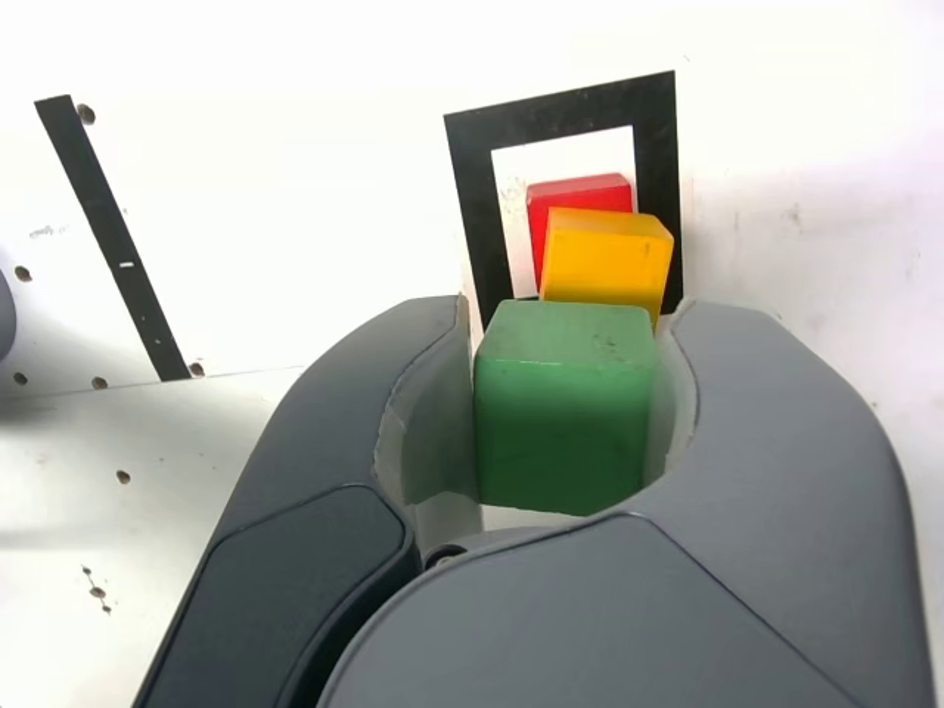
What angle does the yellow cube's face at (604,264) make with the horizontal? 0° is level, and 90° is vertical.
8°

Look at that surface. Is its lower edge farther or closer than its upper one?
Farther

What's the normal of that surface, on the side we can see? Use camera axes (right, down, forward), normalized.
[-0.15, 0.29, -0.94]

